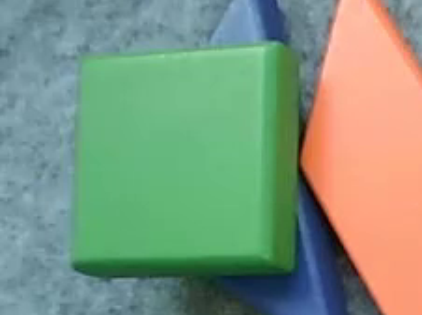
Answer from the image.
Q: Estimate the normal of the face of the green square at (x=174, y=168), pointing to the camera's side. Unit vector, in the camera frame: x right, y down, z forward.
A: (-0.56, -0.29, -0.78)
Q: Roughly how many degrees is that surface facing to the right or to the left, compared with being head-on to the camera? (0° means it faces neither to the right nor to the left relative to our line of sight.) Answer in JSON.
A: {"direction": "left", "degrees": 38}
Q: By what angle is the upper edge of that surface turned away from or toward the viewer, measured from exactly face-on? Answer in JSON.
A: {"direction": "away", "degrees": 20}
